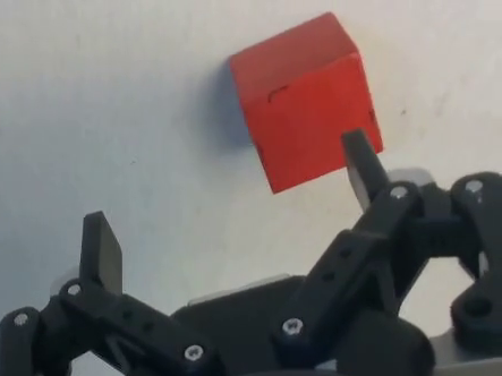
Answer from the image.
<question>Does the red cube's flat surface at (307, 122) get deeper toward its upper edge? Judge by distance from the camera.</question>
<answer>no</answer>
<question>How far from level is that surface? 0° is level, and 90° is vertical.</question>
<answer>3°</answer>
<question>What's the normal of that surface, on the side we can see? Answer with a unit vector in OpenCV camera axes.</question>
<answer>(0.10, 0.45, -0.89)</answer>
